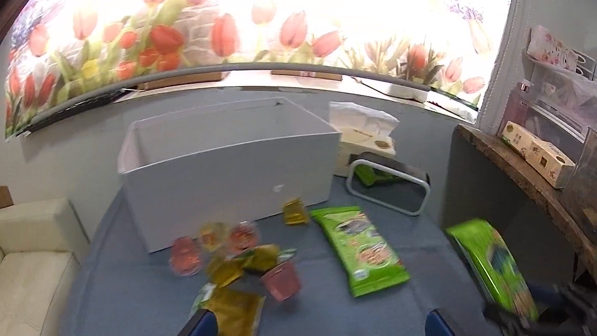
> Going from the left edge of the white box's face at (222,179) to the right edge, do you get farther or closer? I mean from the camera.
farther
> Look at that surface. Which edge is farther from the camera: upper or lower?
lower
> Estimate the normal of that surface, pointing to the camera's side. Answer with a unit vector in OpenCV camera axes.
[0.48, 0.46, -0.75]
